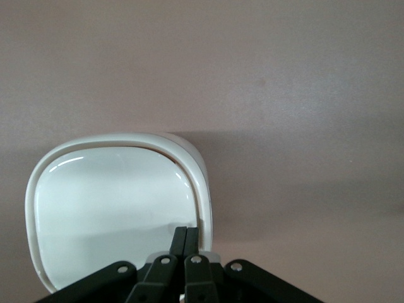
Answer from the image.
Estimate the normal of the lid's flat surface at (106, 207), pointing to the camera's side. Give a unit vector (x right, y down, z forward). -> x=-0.02, y=0.20, z=-0.98
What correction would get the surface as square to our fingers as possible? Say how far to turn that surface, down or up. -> turn it 4 deg up
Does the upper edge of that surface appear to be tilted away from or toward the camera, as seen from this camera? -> toward the camera
